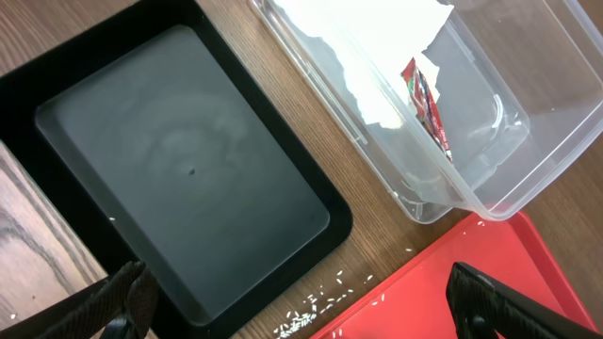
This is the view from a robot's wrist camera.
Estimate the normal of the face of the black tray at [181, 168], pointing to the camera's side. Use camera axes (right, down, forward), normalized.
x=0.18, y=-0.09, z=-0.98
